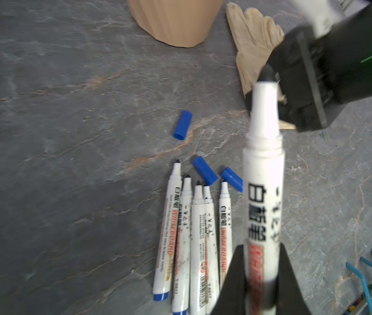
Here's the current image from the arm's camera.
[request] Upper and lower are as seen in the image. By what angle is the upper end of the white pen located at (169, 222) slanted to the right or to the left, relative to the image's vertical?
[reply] 7 degrees right
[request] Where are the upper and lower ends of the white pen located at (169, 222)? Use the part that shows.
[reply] (177, 159) and (160, 300)
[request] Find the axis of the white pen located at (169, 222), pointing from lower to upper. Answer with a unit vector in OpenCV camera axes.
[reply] x=0.10, y=-0.93, z=0.35
